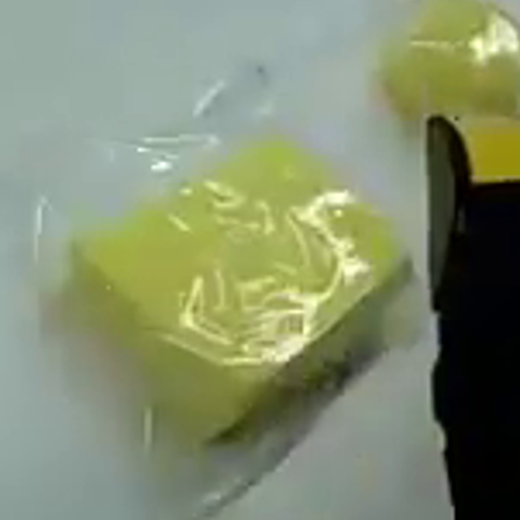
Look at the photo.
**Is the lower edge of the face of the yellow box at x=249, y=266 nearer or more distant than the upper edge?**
Nearer.

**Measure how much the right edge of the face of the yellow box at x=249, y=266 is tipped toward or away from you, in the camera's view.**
18° away.

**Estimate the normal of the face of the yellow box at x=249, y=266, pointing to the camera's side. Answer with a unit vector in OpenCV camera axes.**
[0.26, -0.57, -0.78]

